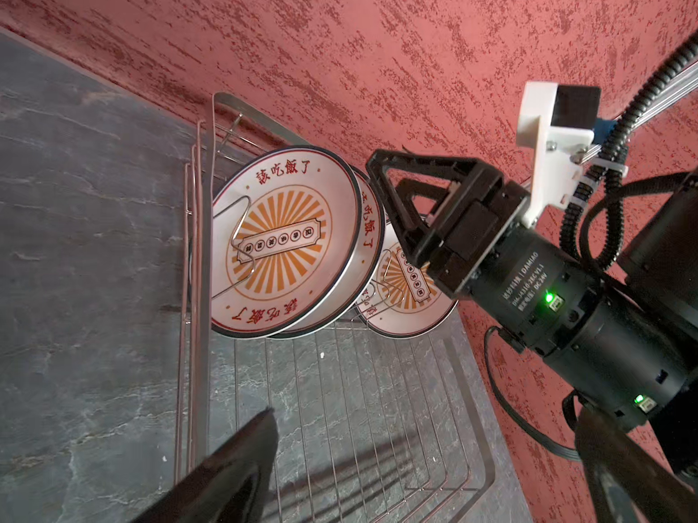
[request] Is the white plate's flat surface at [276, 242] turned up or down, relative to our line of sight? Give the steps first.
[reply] Normal (right, down, forward): x=-0.44, y=-0.34, z=-0.83
Result: Up.
